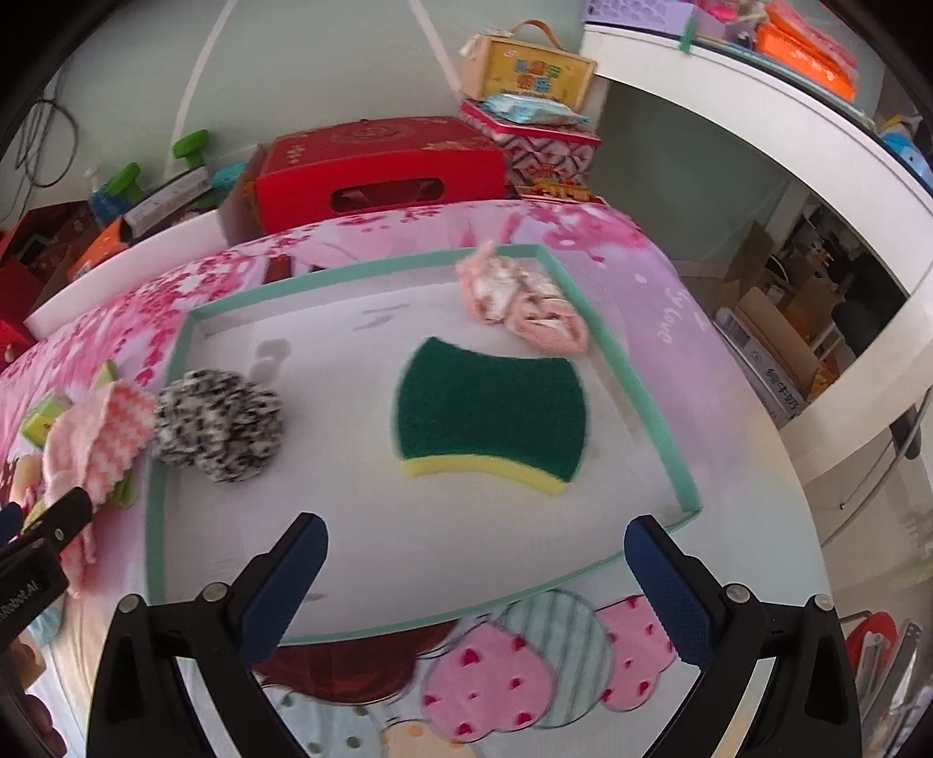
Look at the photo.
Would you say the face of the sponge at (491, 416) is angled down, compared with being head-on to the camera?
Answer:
no
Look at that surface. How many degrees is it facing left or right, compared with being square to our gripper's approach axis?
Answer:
right by 6°
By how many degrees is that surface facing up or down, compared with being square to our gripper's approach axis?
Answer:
up by 44°
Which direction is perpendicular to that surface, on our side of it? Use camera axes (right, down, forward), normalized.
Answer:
x=0.06, y=-0.57, z=-0.82
